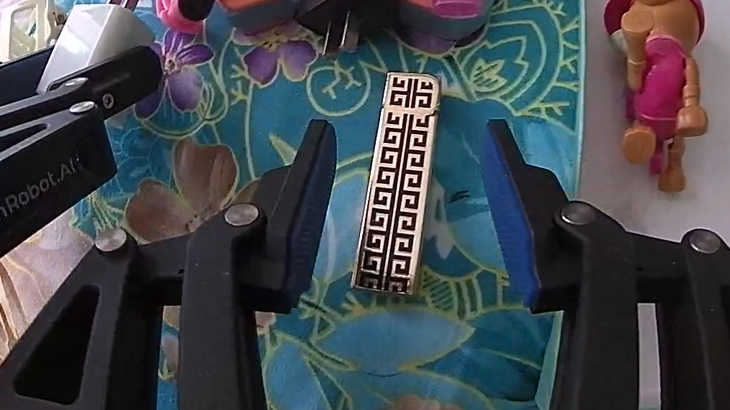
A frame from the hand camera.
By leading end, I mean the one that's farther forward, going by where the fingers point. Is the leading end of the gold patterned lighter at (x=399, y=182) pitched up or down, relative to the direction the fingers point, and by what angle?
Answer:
39 degrees up
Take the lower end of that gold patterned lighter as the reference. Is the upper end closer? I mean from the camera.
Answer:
No
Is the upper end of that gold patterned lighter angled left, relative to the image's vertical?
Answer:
No
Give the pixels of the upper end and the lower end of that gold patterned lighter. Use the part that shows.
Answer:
(x=415, y=72) and (x=383, y=292)
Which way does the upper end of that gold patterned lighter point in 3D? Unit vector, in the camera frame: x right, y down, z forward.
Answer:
[0.17, -0.97, 0.19]
